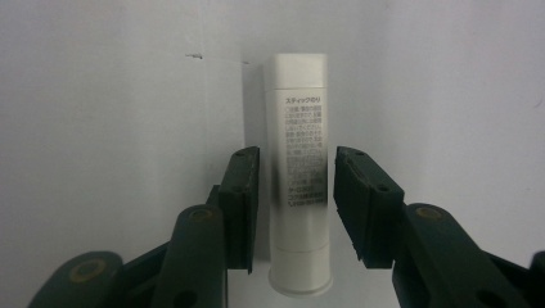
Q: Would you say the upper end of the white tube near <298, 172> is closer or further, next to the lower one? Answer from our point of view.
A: Closer
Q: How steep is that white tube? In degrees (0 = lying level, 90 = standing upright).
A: 2 degrees
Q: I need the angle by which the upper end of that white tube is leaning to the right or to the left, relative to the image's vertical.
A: 0 degrees
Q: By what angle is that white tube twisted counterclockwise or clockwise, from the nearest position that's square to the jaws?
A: 1 degree counterclockwise
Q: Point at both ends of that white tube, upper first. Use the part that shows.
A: <297, 53> and <298, 297>
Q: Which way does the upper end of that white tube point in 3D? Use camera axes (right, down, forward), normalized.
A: [-0.02, -0.99, -0.15]
